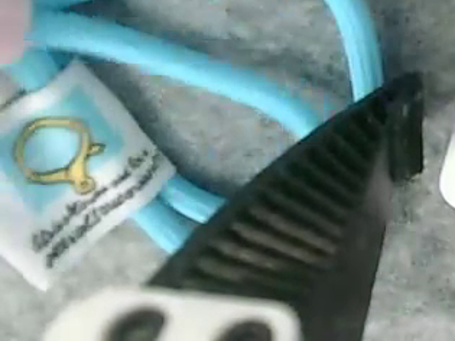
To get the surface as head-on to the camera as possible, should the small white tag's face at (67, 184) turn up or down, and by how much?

turn it up by 14°

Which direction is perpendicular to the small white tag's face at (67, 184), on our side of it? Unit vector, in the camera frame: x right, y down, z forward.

(0.27, 0.23, -0.93)

